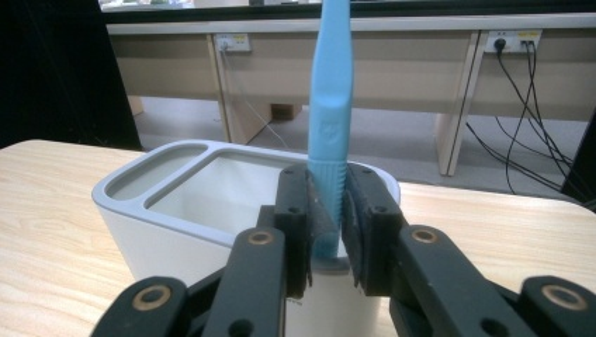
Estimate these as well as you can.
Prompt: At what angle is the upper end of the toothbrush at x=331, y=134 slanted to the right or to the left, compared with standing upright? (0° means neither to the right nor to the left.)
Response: To the left by 1°

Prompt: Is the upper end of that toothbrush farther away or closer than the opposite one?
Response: Closer

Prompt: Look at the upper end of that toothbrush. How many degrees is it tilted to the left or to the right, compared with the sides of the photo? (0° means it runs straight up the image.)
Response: 0°

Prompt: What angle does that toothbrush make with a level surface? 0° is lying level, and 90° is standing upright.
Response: 74°

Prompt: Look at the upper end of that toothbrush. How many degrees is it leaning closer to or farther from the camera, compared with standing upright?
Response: Farther from the camera by 16°

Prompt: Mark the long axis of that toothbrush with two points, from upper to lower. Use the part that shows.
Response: x=330, y=0 and x=332, y=258

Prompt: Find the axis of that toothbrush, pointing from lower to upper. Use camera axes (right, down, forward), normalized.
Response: x=-0.03, y=-0.97, z=-0.25

